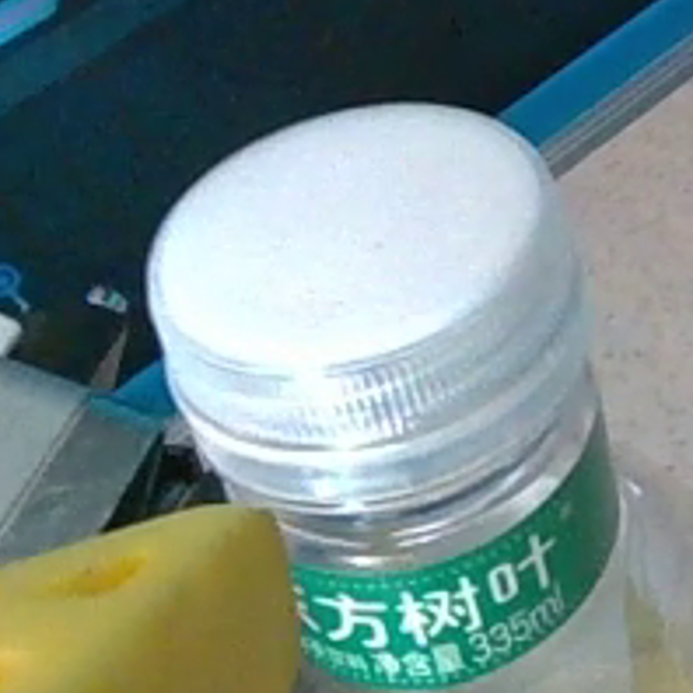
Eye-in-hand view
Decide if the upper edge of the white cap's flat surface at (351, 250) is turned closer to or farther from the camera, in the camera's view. farther
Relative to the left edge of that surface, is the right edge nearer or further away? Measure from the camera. nearer
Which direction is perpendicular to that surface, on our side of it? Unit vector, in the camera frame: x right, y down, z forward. [-0.23, -0.69, -0.69]
